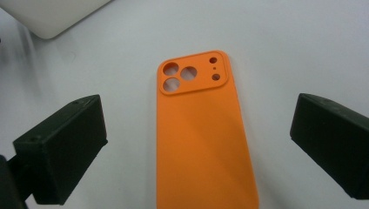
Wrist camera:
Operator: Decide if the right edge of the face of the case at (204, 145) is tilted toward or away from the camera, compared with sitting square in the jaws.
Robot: toward
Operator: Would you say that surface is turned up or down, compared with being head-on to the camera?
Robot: up
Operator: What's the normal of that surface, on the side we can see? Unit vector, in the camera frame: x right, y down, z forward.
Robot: (-0.21, -0.43, -0.88)
